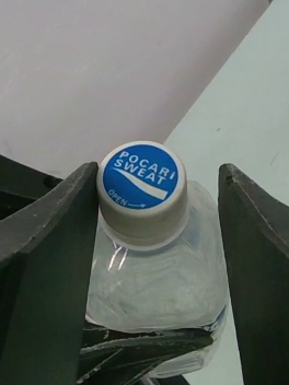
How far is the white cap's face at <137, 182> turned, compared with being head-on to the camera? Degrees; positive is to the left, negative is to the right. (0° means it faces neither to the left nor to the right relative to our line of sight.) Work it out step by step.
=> Normal (right, down, forward): x=-0.08, y=-0.31, z=-0.95
Result: 6
